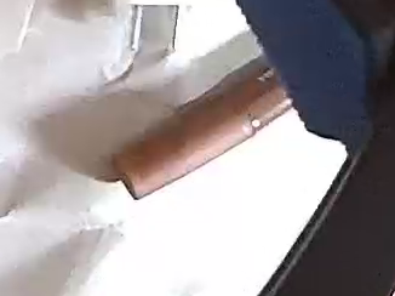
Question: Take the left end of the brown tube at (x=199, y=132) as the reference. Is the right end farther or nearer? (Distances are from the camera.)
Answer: Farther

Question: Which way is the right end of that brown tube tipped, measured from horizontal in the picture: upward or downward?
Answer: Up

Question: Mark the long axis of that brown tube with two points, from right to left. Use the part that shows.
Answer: (x=278, y=76) and (x=118, y=182)

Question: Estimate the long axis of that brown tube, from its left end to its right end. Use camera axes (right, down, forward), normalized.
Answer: x=0.80, y=-0.54, z=0.26

